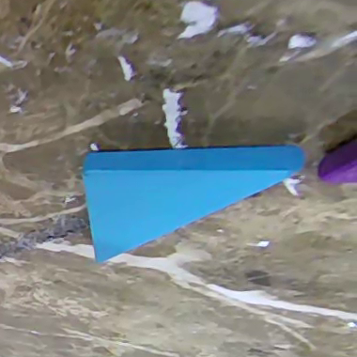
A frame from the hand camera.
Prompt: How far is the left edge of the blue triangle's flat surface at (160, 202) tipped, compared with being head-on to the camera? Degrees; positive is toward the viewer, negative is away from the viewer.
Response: -5

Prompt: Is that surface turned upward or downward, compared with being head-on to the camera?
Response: down

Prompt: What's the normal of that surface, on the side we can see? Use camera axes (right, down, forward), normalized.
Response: x=-0.04, y=0.74, z=-0.67

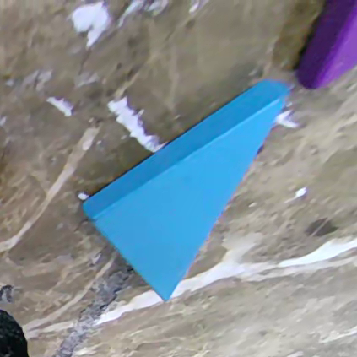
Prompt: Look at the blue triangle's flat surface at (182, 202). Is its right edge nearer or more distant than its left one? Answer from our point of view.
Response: more distant

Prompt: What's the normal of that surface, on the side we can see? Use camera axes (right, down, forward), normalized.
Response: x=0.43, y=0.55, z=-0.72

